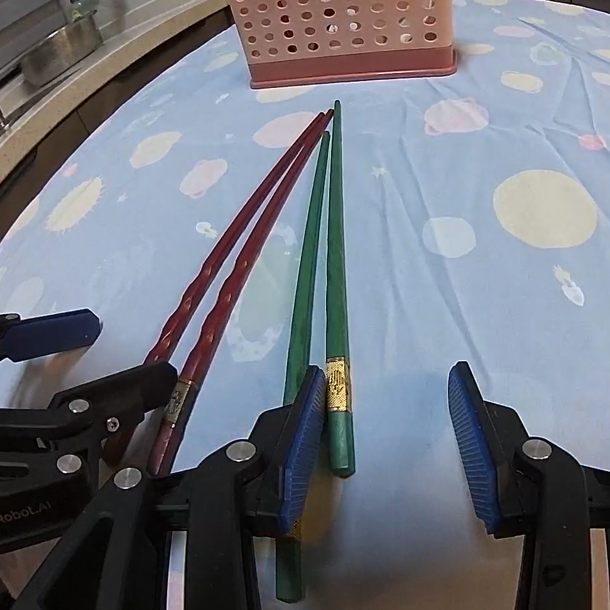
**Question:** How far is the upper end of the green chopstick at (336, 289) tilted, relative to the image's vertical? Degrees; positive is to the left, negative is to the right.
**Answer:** 1

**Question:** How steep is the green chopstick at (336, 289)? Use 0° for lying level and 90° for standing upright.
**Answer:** 0°

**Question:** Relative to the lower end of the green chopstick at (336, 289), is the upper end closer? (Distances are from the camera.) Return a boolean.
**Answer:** false

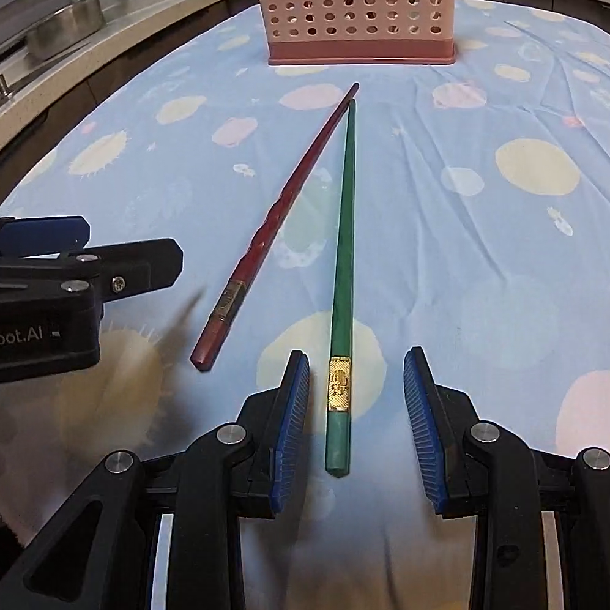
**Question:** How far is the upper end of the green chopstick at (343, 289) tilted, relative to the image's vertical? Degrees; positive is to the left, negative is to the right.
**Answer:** -2

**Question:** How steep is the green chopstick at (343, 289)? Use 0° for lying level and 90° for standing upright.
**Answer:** 1°

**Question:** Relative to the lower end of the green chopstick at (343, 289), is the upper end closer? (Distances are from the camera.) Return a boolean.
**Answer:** false

